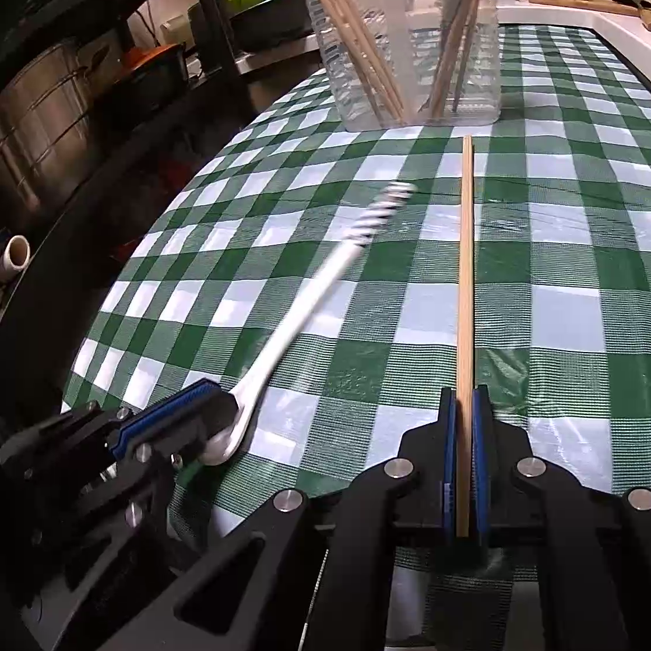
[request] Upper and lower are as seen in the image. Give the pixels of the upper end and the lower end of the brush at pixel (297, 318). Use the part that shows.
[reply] (405, 177) and (210, 470)
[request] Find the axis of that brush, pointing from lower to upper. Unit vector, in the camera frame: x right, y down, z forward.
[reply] [0.51, -0.78, 0.35]
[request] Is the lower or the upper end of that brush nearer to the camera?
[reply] The lower end
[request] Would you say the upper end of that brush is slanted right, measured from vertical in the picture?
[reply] Yes
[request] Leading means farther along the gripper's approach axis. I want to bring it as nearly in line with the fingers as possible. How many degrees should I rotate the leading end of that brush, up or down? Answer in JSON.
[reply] {"turn": "down", "degrees": 40}
